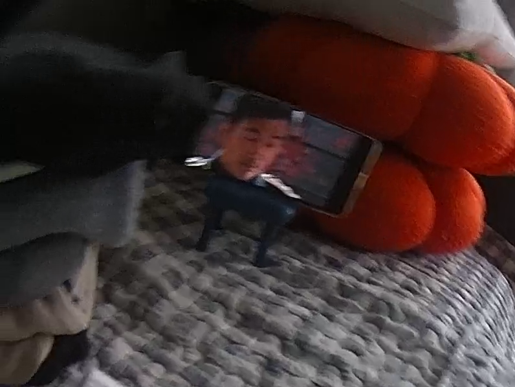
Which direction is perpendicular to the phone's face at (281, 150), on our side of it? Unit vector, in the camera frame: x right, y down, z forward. [0.04, -0.15, -0.99]
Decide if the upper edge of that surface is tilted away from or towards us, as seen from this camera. Away
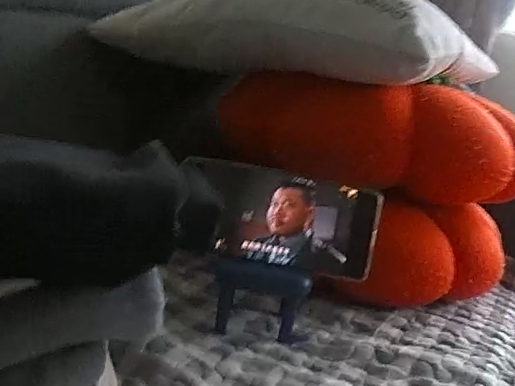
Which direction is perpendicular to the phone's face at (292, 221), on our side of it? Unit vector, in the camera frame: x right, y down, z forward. [0.03, -0.27, -0.96]
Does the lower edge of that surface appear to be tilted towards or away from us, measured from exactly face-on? Towards
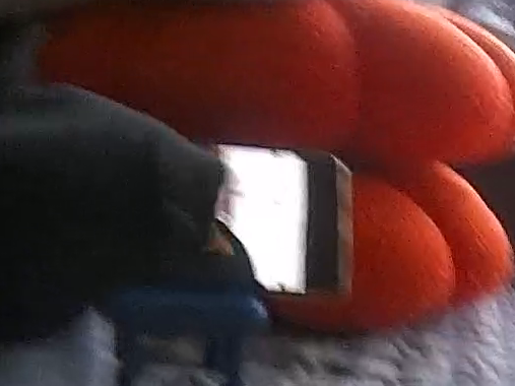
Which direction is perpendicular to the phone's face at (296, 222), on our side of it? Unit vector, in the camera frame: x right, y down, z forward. [0.23, -0.24, -0.94]
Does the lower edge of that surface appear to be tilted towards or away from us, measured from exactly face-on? Towards
